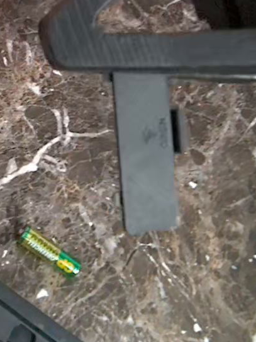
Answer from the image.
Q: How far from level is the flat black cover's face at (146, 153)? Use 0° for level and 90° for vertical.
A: 35 deg
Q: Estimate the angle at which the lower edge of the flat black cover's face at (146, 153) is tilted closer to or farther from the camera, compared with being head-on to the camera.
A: 7 deg farther from the camera
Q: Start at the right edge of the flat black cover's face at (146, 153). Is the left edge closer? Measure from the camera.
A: Yes
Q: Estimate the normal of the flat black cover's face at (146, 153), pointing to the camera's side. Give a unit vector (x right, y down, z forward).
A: [0.30, 0.15, -0.94]
